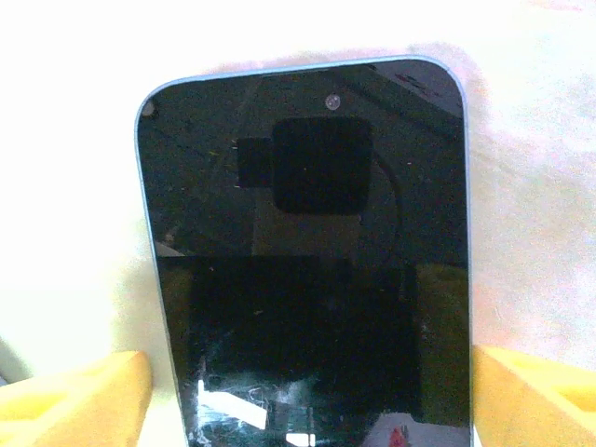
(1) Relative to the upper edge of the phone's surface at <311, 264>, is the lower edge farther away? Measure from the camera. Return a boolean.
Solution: true
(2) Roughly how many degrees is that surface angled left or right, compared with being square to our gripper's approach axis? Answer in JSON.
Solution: {"direction": "none", "degrees": 0}
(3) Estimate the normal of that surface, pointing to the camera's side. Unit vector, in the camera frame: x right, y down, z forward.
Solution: x=-0.02, y=0.15, z=-0.99
